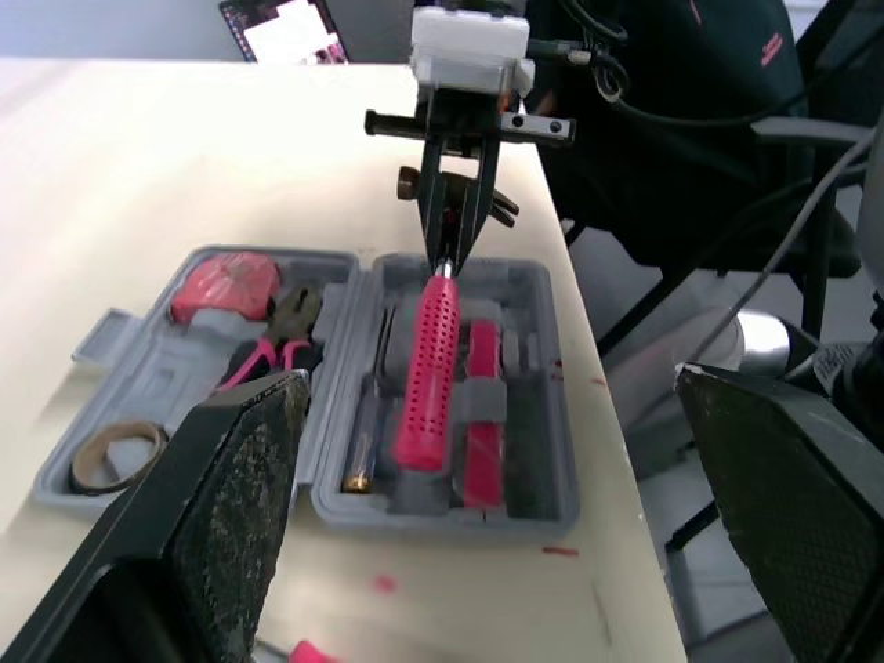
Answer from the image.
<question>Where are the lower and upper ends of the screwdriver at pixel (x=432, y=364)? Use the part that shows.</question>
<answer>(x=419, y=471) and (x=445, y=259)</answer>
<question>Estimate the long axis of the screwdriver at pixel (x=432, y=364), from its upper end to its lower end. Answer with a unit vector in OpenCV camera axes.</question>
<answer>(-0.09, 0.76, -0.64)</answer>
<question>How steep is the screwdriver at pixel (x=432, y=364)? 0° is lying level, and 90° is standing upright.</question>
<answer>3°</answer>
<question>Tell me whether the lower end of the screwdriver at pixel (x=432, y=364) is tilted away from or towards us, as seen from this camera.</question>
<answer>towards us</answer>
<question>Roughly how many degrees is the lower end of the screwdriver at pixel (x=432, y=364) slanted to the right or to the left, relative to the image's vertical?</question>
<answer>7° to the left</answer>
